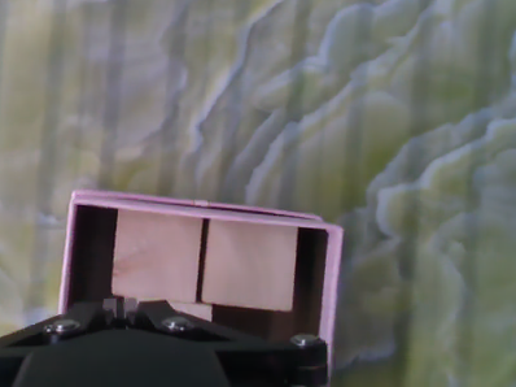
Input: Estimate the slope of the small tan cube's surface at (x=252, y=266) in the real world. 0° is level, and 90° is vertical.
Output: 2°
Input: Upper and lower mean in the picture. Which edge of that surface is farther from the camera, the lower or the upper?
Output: The lower edge
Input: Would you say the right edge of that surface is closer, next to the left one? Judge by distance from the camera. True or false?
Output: False
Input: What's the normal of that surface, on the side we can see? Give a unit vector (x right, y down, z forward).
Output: x=0.16, y=0.08, z=-0.98
